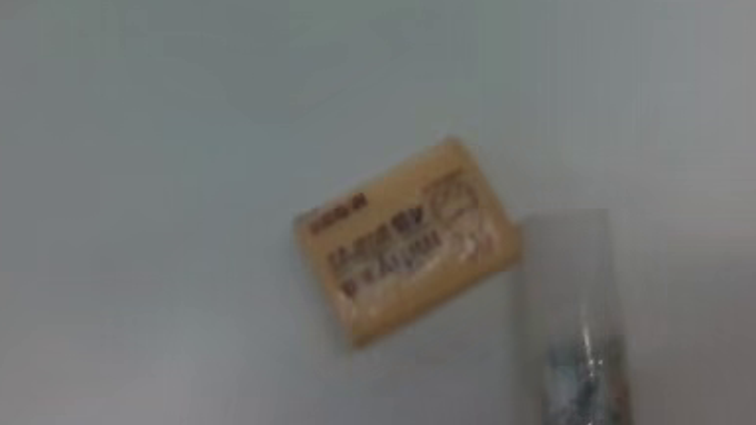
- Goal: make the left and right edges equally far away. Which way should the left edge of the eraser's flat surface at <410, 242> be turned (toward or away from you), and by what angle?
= turn it away from me by 3 deg
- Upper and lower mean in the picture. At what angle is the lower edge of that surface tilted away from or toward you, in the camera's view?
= away by 3 deg
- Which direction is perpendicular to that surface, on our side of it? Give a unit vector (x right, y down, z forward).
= [0.03, 0.03, -1.00]
